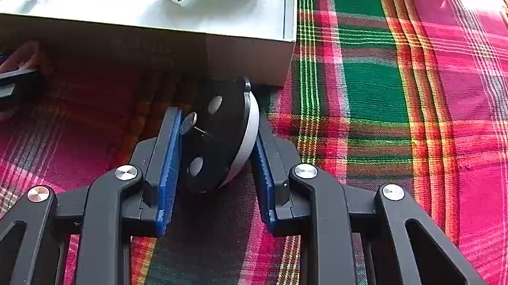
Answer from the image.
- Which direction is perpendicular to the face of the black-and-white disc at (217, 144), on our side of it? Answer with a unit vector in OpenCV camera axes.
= [-0.67, -0.29, -0.68]
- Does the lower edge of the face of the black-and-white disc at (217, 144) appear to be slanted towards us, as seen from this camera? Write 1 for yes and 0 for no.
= 1
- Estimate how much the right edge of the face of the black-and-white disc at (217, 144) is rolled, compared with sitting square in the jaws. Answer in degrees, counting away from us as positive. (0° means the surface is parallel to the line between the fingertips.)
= -49
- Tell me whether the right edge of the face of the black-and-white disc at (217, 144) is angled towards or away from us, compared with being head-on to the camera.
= Towards us.
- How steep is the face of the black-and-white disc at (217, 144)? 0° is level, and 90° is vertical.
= 46°.
